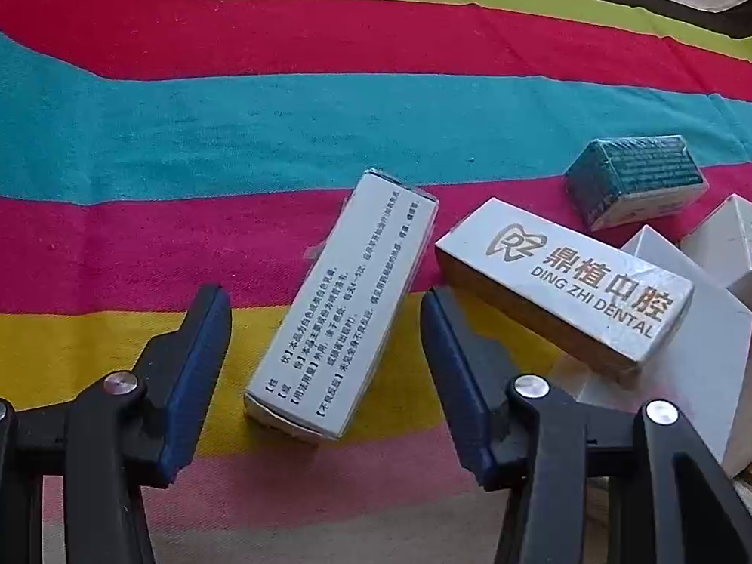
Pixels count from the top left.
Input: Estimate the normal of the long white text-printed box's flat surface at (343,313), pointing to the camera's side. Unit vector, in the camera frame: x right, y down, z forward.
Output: [0.21, -0.39, -0.90]
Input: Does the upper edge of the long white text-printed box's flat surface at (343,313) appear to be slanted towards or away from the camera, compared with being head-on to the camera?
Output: Away from the camera.
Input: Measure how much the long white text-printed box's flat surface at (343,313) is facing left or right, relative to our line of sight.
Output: Right by 9 degrees.
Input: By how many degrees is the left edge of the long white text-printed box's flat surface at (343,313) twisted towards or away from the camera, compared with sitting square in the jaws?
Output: Towards the camera by 6 degrees.
